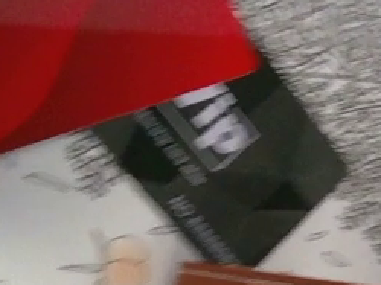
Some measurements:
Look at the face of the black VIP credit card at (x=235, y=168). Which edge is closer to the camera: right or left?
the left edge
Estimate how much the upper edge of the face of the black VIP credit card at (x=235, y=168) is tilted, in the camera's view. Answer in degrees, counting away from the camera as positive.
6
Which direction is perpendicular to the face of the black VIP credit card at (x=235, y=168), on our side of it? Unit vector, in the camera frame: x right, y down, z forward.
x=0.30, y=-0.13, z=-0.94
